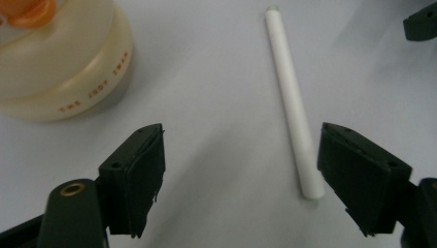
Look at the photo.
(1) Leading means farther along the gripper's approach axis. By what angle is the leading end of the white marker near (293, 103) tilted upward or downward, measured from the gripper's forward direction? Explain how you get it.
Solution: Ends: upper (270, 6); lower (314, 199)
Axis, lower to upper (right, down, forward): [-0.11, -0.95, 0.30]
Fingers: [0.00, -0.32, 0.95]
Result: 54 degrees upward.
